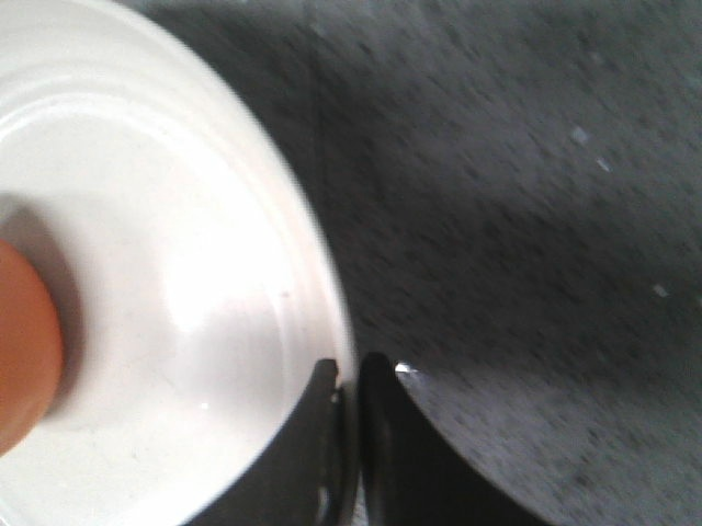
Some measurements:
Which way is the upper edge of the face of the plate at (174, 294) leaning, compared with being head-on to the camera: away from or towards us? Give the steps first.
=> Normal (right, down, forward): (-0.28, 0.10, -0.95)
Result: Towards us.
